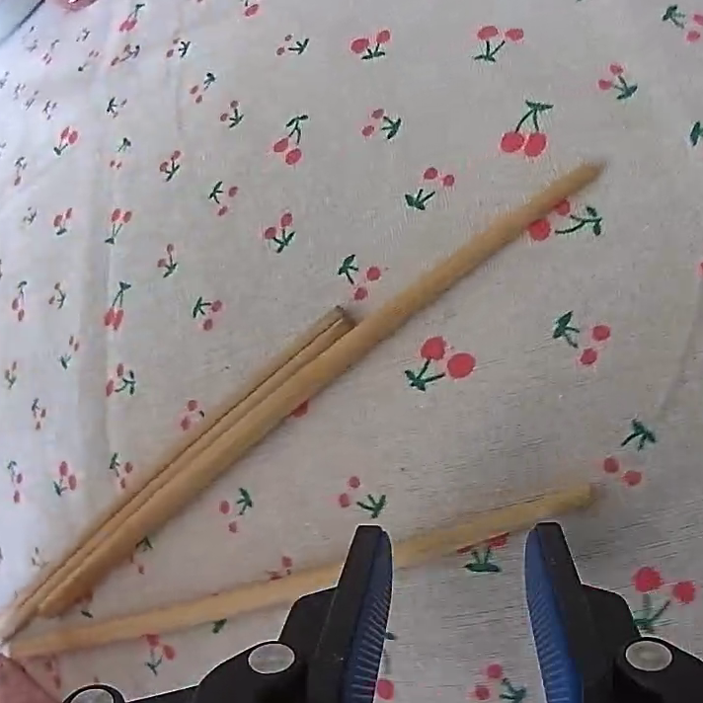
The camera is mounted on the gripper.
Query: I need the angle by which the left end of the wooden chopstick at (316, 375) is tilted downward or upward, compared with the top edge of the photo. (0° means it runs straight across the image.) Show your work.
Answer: Ends: left (51, 605); right (598, 162)
Result: 39° down
